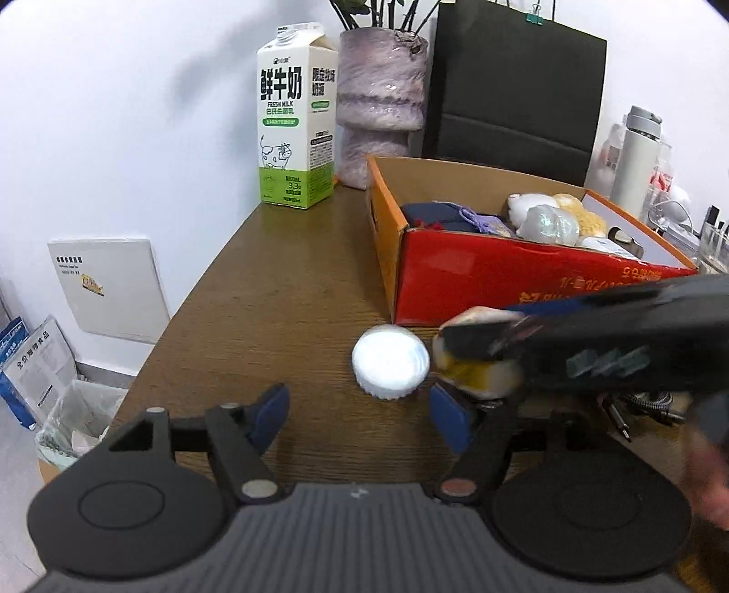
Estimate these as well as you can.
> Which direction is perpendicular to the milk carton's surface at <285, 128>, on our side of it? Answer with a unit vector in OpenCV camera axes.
x=-0.36, y=0.51, z=-0.78
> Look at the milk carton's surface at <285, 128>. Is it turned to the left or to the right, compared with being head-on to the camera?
left
